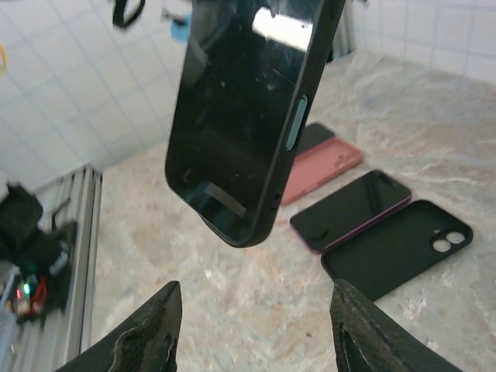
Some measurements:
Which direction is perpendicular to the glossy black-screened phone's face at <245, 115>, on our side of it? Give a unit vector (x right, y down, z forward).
[-0.70, 0.01, -0.71]
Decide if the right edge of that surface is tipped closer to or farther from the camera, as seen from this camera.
Closer
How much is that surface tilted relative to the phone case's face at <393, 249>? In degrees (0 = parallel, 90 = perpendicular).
49°
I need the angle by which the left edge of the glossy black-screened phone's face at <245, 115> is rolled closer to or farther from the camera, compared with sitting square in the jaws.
Farther by 43°
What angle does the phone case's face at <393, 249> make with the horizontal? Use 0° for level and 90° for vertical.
1°
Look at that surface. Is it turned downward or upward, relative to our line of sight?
Up
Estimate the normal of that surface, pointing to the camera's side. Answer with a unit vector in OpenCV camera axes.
[-0.30, -0.71, -0.63]
